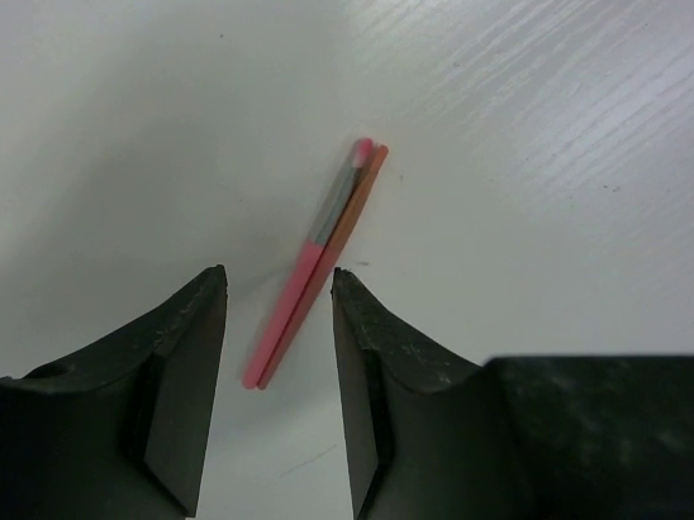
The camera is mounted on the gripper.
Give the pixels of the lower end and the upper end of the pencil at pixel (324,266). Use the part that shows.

(261,389) and (385,146)

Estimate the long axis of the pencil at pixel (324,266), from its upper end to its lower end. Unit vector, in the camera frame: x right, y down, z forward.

(-0.44, 0.82, 0.37)

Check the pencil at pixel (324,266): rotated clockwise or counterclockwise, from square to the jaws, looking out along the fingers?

Clockwise

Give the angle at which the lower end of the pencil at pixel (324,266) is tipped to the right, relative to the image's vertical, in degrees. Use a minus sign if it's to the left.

-27

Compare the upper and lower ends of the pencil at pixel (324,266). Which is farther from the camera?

The lower end

